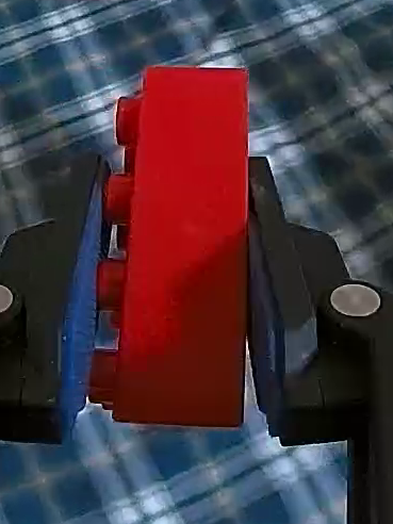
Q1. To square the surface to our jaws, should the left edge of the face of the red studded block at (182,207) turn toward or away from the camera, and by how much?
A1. Turn it 1 degree toward the camera.

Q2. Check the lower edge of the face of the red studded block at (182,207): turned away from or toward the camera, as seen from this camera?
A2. Toward the camera.

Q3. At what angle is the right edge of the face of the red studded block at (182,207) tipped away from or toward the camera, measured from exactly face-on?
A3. 1 degree away from the camera.

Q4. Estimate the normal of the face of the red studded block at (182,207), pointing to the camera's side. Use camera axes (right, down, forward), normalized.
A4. x=0.04, y=-0.26, z=-0.96

